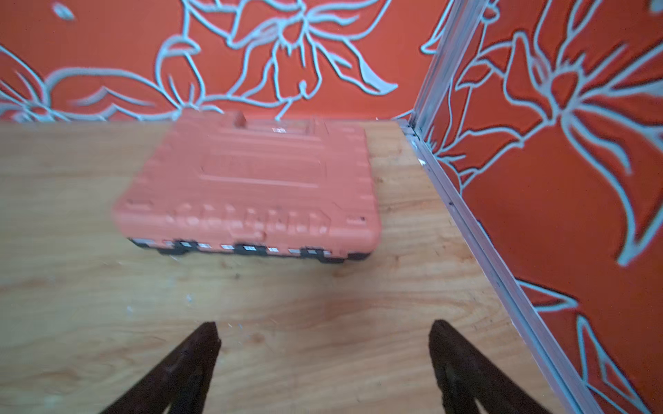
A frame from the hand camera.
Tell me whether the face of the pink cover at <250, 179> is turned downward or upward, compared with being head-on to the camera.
Up
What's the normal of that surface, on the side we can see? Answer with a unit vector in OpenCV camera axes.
[0.10, -0.64, -0.76]
